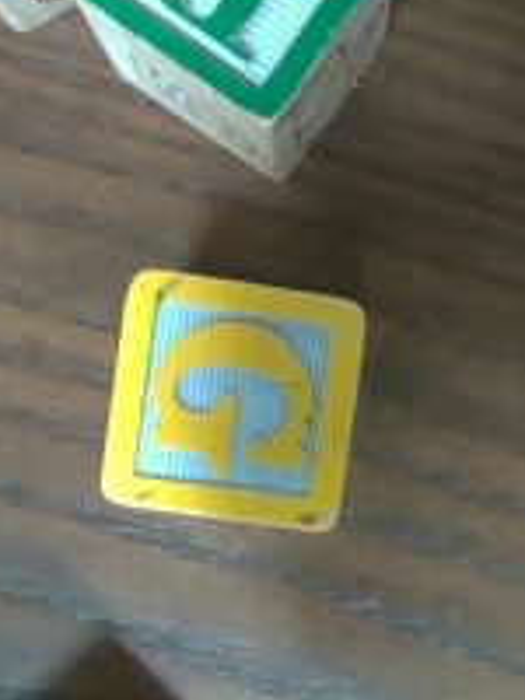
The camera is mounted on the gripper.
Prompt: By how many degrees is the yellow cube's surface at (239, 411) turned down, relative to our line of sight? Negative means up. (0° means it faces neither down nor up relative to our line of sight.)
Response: -2

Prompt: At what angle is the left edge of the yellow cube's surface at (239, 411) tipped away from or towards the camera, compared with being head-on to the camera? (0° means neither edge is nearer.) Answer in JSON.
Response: {"direction": "away", "degrees": 6}

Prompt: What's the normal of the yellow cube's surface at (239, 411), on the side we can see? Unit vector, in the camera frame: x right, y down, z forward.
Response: [-0.08, -0.09, -0.99]

